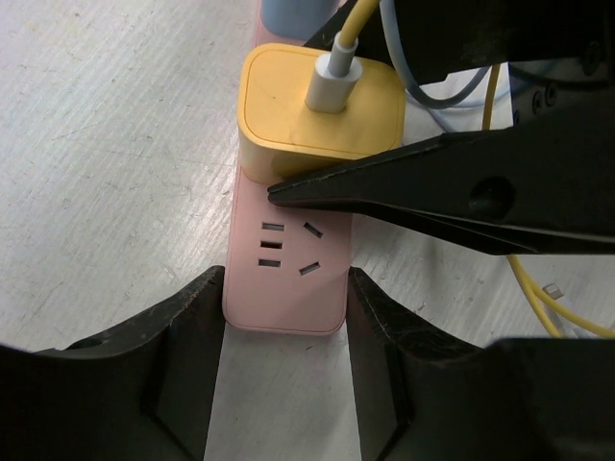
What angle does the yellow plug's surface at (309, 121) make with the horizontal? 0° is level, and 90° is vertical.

3 degrees

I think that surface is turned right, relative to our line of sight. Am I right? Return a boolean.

true

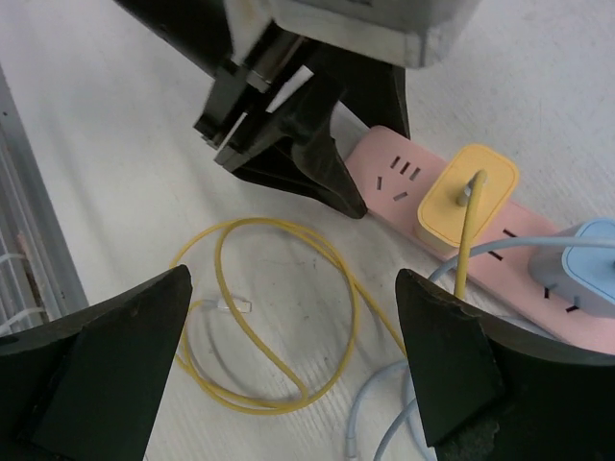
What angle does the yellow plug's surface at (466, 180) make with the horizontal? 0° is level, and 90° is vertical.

3 degrees

